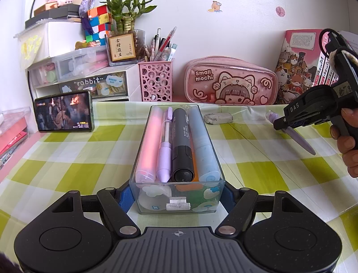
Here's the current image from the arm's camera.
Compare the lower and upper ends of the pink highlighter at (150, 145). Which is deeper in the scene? the upper end
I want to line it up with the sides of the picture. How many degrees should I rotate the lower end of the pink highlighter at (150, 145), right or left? turn it 11° right
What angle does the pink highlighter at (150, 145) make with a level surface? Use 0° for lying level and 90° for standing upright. 2°
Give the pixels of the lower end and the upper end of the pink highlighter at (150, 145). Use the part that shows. (143, 183) and (158, 106)
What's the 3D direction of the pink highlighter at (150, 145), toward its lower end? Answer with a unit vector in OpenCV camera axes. x=0.02, y=0.55, z=-0.84
